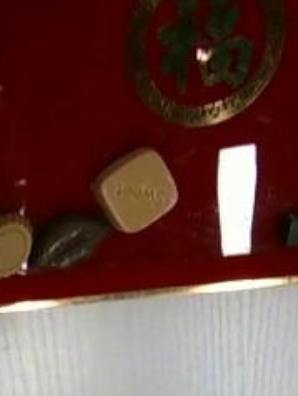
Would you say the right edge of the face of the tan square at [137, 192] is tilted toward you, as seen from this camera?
No
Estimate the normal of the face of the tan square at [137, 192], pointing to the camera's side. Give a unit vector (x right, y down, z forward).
x=0.24, y=0.10, z=-0.97
